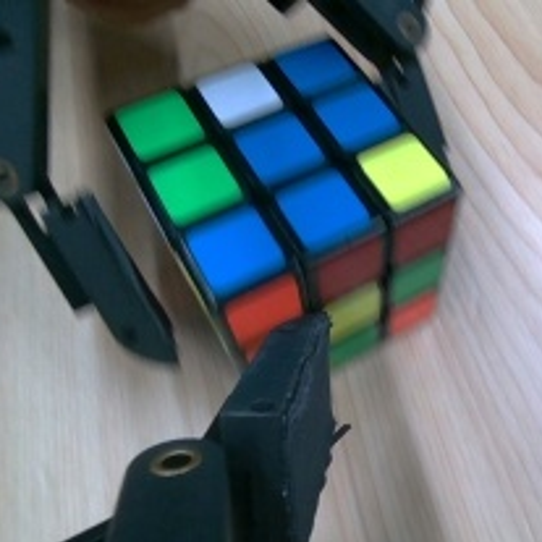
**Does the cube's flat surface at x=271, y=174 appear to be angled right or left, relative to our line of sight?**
left

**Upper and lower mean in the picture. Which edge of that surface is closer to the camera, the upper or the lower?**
lower

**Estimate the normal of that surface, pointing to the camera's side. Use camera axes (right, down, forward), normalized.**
[-0.14, -0.51, -0.85]

